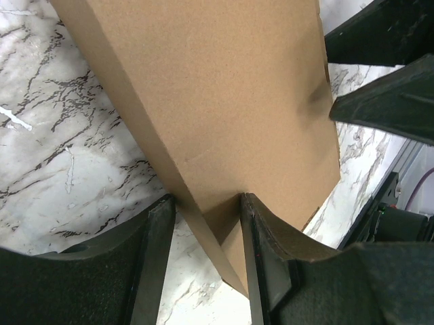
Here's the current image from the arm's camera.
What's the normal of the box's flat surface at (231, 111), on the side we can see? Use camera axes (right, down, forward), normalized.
[0.66, 0.20, -0.73]

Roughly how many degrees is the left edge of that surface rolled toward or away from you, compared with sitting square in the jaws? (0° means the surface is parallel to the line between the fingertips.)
41 degrees toward me

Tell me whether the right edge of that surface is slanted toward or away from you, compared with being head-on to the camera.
away from me

